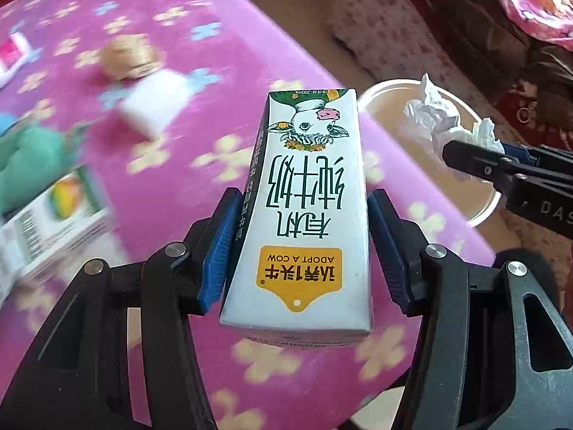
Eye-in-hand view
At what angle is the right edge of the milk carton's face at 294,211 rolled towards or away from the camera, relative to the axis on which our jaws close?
2 degrees towards the camera.
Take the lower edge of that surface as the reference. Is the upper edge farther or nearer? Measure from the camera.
Farther.
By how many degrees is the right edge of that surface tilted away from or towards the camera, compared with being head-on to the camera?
3 degrees towards the camera.
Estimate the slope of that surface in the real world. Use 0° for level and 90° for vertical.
10 degrees.
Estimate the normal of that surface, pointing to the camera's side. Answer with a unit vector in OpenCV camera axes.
[-0.07, -0.38, -0.92]
